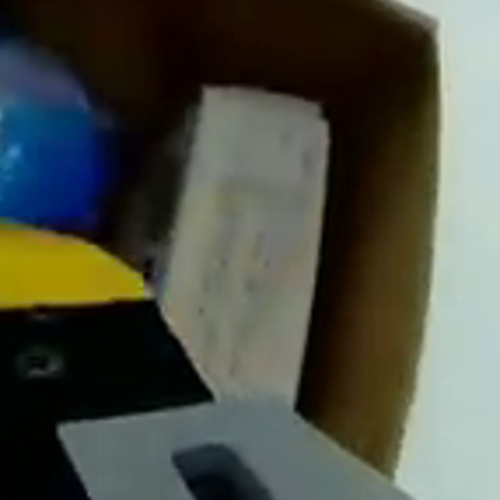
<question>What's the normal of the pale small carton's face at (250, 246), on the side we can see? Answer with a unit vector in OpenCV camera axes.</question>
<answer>(0.36, -0.31, -0.88)</answer>
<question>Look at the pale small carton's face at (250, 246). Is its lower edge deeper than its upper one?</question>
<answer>No.</answer>
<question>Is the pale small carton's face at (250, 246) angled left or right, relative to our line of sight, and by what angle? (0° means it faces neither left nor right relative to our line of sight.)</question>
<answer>23 degrees right.</answer>
